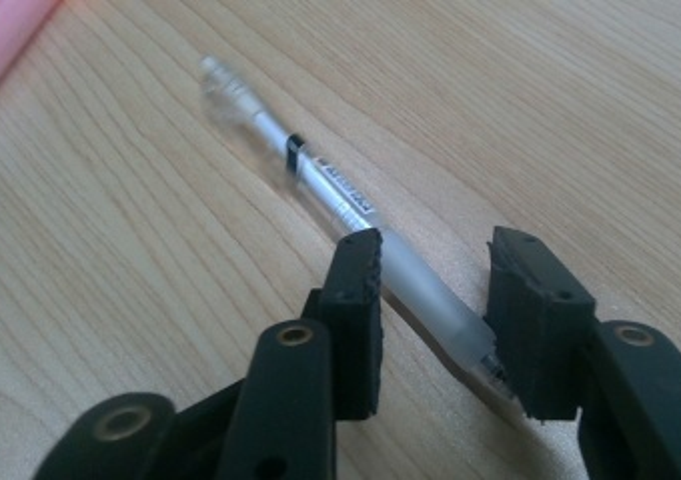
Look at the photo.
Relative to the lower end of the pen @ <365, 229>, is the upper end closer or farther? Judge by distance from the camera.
farther
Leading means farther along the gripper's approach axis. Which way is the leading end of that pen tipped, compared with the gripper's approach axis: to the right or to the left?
left
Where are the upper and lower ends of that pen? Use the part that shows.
<201, 60> and <518, 388>
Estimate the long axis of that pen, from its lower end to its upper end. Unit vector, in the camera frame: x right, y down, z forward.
x=-0.57, y=-0.63, z=0.53
